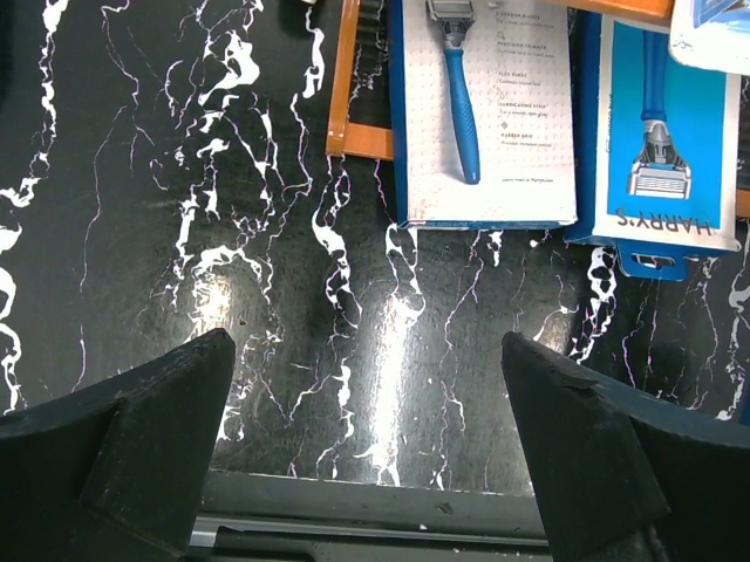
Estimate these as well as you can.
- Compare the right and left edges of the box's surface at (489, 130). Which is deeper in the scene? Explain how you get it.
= Normal (right, down, forward): [0.12, -0.02, -0.99]
Result: The right edge
